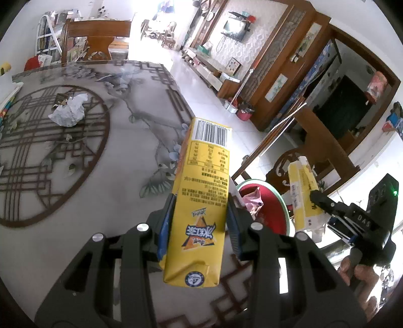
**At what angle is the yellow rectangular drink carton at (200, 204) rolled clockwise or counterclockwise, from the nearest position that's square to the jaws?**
clockwise by 9°

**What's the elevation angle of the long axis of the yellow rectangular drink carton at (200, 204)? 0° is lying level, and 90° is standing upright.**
15°

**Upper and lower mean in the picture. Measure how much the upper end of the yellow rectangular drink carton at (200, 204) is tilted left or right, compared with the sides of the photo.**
right by 7°

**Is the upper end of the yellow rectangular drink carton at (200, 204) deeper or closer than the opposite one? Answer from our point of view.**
deeper

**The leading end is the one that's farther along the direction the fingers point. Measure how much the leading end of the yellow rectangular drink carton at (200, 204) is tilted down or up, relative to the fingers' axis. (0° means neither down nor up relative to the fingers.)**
up by 46°

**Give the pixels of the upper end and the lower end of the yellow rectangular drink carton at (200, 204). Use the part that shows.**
(210, 119) and (190, 287)

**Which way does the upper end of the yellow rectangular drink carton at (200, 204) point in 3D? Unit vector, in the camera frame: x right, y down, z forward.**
x=0.11, y=-0.89, z=0.44

